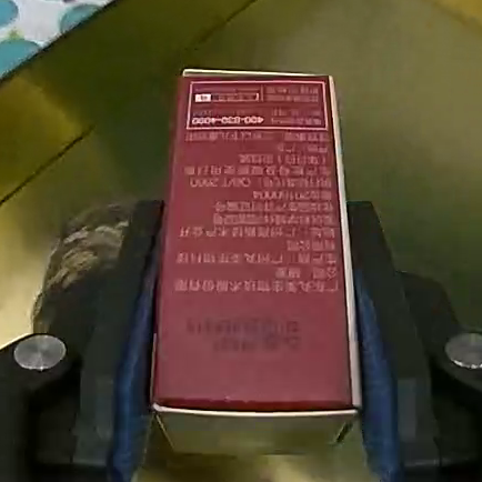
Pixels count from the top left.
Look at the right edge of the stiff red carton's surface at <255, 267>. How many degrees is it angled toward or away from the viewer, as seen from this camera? Toward by 3 deg
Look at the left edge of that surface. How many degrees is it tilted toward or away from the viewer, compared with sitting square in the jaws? Away by 3 deg
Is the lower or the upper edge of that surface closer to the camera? Lower
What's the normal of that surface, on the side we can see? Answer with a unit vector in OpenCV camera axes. x=-0.07, y=-0.48, z=-0.87
